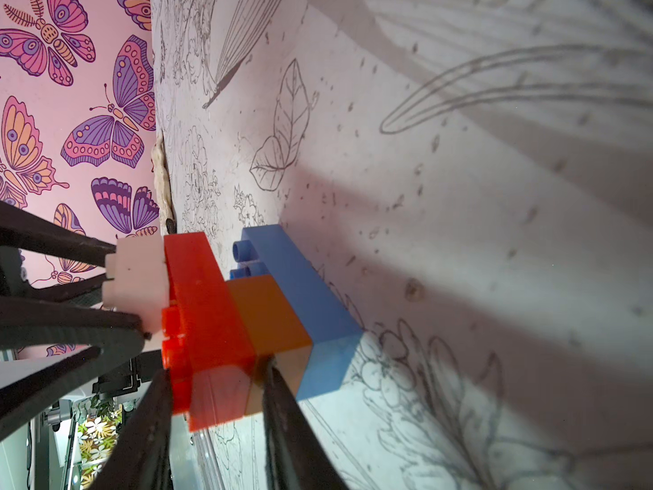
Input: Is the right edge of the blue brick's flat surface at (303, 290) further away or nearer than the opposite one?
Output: further away
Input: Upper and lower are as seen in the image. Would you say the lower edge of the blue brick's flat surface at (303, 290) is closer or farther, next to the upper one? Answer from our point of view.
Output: closer
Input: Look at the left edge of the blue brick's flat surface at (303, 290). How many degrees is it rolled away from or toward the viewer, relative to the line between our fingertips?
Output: toward the viewer by 4 degrees
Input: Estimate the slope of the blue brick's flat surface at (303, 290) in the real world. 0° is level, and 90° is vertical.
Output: 89 degrees
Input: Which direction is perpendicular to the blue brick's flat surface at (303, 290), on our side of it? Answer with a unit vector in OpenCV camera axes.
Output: x=0.25, y=-0.81, z=-0.53
